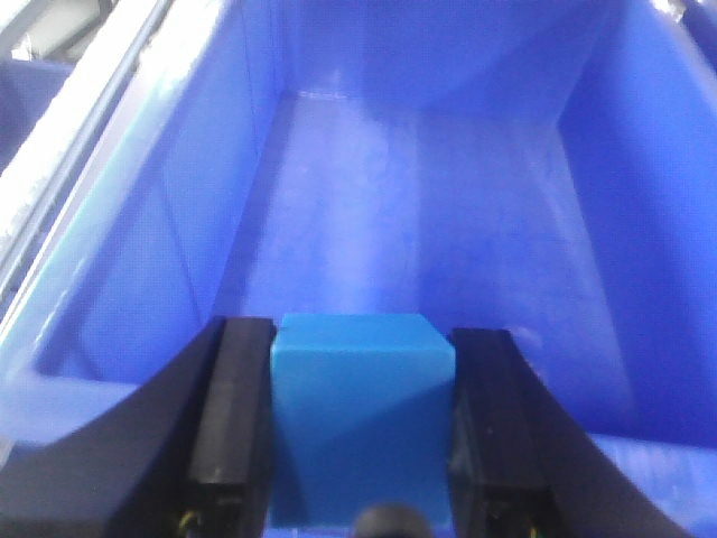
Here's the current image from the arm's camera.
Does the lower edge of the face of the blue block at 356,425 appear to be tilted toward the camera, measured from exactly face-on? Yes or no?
no
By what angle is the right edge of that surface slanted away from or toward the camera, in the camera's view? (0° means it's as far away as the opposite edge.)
away by 2°
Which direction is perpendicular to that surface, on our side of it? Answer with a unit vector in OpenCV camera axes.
(0.03, 0.20, -0.98)
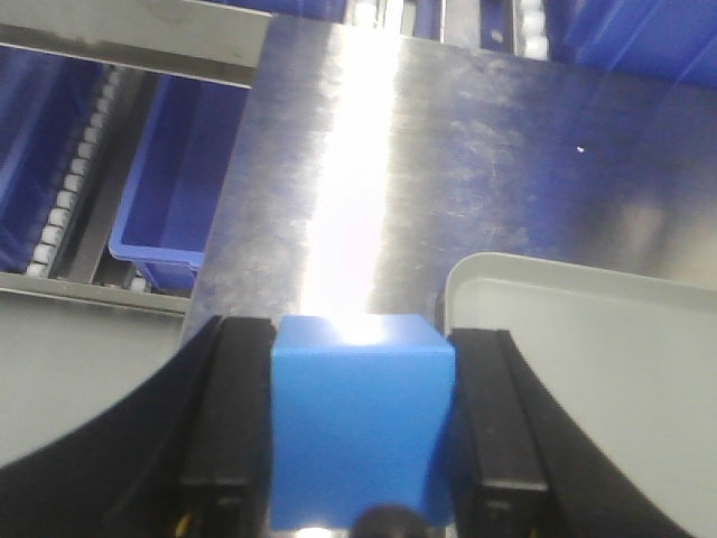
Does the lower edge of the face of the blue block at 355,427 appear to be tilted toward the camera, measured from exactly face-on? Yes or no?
no
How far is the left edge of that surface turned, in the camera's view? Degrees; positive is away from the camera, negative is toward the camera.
-6
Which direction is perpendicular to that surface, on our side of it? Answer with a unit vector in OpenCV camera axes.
(0.10, 0.28, -0.95)
